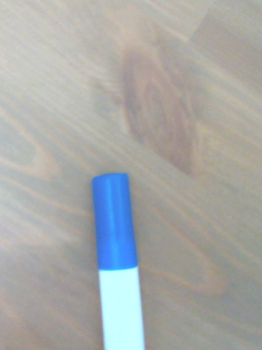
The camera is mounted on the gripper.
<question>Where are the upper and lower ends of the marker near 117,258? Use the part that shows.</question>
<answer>109,173 and 125,349</answer>
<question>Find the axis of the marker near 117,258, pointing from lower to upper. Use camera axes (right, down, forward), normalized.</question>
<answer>[-0.08, -1.00, 0.03]</answer>
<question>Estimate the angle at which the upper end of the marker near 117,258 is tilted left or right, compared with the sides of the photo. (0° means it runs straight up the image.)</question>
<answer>left by 5 deg</answer>
